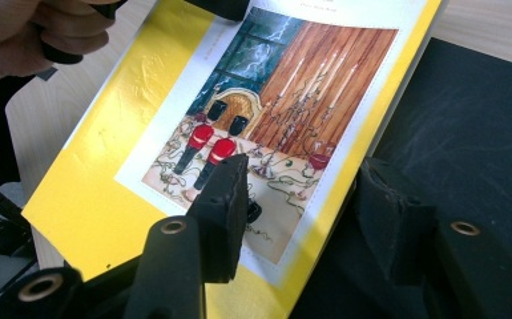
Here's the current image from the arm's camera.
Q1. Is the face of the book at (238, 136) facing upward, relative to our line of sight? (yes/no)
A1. yes

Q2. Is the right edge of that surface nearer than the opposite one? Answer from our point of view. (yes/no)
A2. yes

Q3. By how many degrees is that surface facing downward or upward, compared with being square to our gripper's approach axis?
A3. upward by 38°

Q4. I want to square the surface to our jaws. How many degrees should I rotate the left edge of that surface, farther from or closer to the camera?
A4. turn it closer to the camera by 19°

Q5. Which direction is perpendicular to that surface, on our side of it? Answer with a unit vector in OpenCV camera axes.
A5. (-0.39, -0.33, -0.86)

